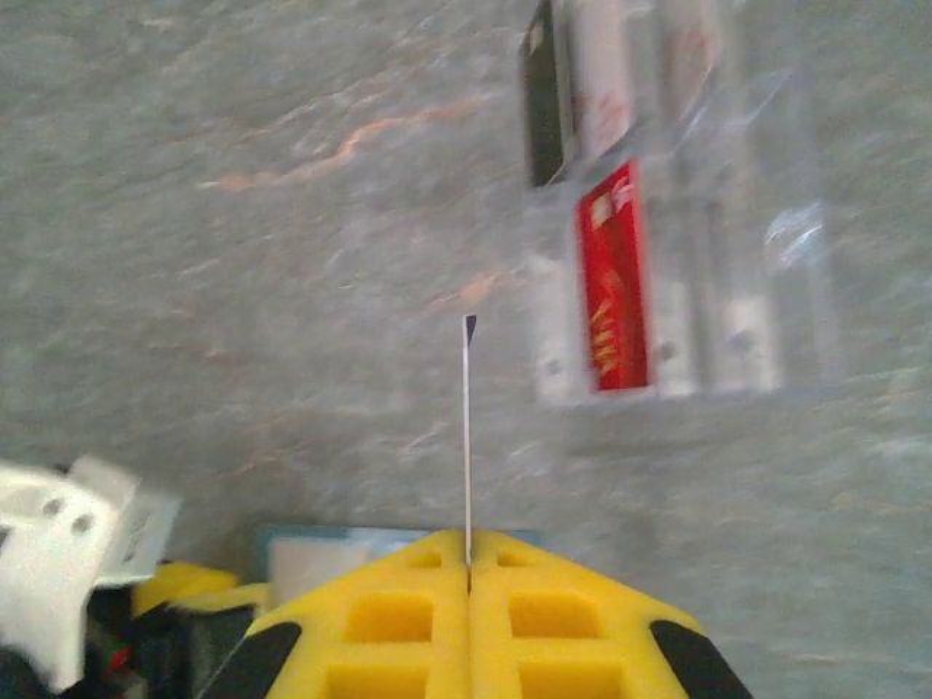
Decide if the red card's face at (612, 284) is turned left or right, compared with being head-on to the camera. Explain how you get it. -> Normal (right, down, forward): x=-0.97, y=0.05, z=-0.25
Result: Left.
